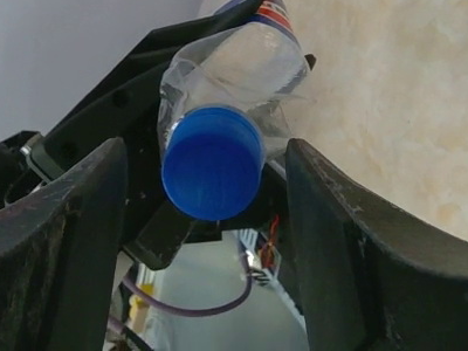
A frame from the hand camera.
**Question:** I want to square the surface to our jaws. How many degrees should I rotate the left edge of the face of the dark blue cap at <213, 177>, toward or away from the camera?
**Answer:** turn it toward the camera by 3 degrees

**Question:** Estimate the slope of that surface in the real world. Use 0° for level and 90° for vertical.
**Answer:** 63 degrees

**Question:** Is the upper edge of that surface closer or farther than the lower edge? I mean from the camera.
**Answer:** closer

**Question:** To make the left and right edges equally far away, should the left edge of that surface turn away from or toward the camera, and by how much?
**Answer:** turn it toward the camera by 4 degrees

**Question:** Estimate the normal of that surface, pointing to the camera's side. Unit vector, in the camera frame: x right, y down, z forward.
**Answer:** (-0.02, 0.40, -0.92)

